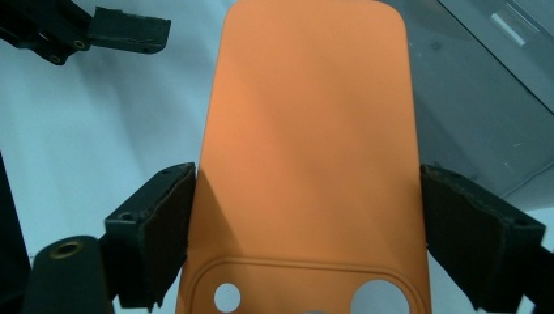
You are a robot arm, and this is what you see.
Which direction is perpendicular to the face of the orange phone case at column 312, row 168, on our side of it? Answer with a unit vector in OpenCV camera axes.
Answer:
x=-0.02, y=-0.30, z=-0.95
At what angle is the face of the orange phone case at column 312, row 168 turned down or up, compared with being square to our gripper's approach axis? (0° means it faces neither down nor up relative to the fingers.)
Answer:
35 deg up
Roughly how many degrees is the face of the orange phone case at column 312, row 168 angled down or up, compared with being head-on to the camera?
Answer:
15 deg up
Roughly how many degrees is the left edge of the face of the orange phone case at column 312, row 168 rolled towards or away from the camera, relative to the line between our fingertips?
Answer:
2 deg away from the camera
